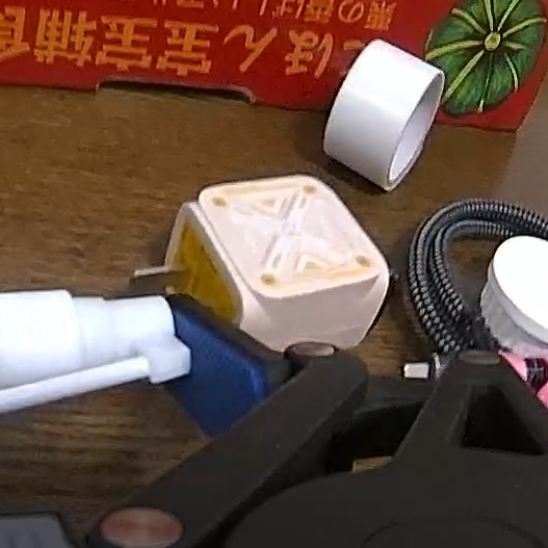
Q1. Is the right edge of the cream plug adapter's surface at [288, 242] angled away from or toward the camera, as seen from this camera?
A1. Away

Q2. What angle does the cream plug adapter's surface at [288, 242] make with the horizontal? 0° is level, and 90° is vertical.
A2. 1°

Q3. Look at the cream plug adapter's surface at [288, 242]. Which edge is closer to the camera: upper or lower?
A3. Lower

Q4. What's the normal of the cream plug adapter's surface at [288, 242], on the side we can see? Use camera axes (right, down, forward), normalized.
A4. x=0.27, y=-0.72, z=-0.64

